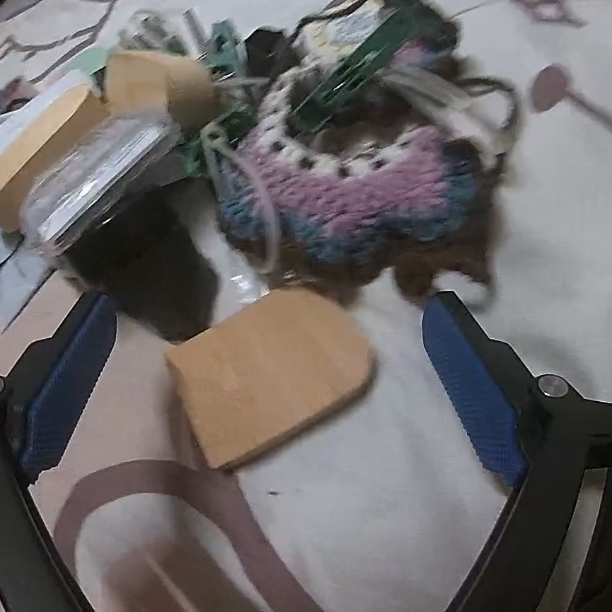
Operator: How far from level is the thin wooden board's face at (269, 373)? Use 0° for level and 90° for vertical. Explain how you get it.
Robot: Normal (right, down, forward): (-0.27, -0.41, -0.87)
Up: (-0.33, -0.37, -0.87)
Result: 5 degrees
